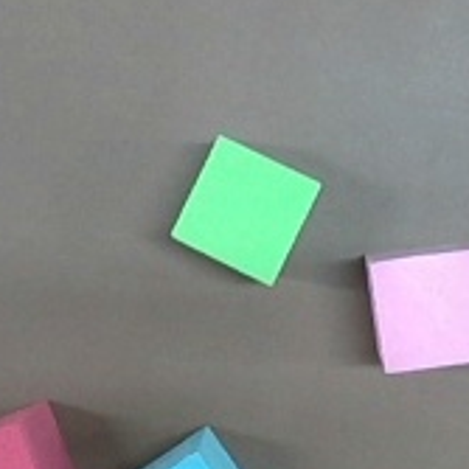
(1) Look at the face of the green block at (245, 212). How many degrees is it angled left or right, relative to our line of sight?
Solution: 6 degrees left.
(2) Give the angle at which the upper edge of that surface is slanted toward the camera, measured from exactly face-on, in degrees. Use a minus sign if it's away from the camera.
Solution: 0
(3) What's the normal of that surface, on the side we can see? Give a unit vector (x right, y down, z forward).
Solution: x=-0.12, y=0.01, z=-0.99
